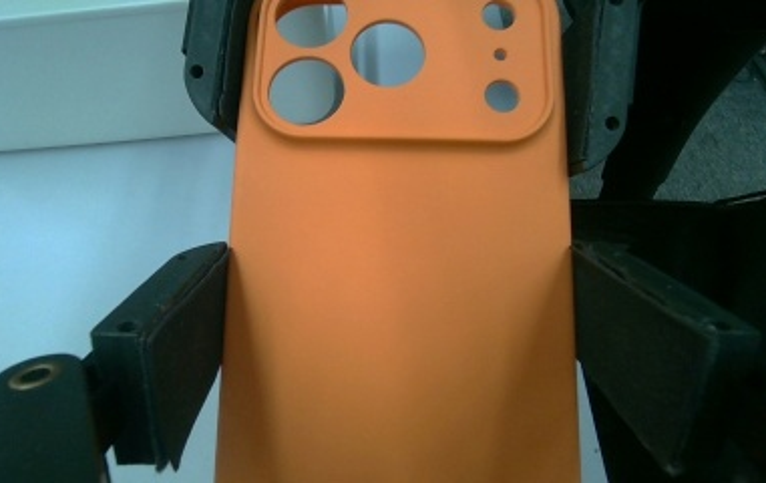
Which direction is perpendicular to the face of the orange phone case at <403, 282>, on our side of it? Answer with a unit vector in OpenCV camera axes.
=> (0.06, -0.20, -0.98)
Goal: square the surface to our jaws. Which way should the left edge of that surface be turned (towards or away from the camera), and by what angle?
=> 0°
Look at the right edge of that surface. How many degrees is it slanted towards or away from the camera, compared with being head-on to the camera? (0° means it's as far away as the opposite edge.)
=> 6° away
